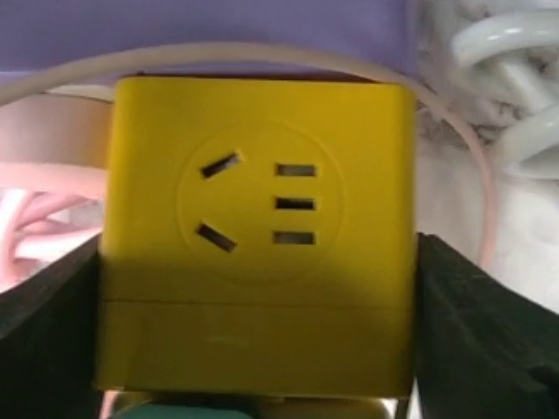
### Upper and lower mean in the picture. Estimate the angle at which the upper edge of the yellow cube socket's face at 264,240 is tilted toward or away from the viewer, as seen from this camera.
6 degrees away from the viewer

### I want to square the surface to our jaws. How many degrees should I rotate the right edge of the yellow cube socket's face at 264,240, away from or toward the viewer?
Turn it 1 degree toward the viewer

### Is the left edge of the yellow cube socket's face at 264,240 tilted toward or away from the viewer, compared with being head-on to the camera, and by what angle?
2 degrees away from the viewer

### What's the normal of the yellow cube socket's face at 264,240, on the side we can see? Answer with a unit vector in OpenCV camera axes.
[-0.01, -0.15, -0.99]

